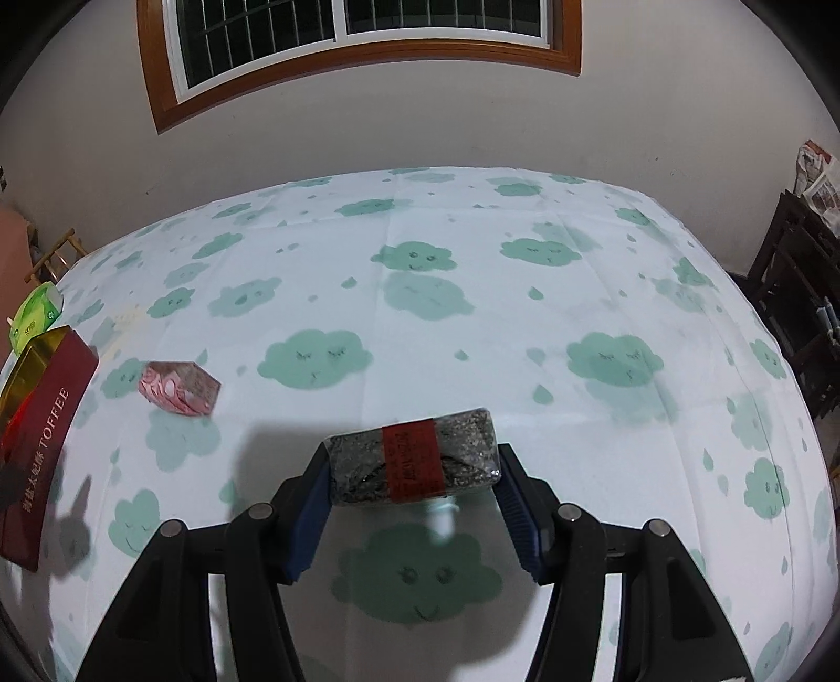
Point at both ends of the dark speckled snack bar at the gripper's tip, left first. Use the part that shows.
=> (327, 474) and (497, 446)
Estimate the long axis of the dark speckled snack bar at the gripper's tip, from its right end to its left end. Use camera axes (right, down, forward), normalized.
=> [-0.98, 0.19, 0.02]
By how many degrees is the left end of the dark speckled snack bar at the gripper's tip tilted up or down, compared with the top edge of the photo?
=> 9° down.
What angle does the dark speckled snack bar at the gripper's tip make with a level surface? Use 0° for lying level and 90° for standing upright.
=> 6°.
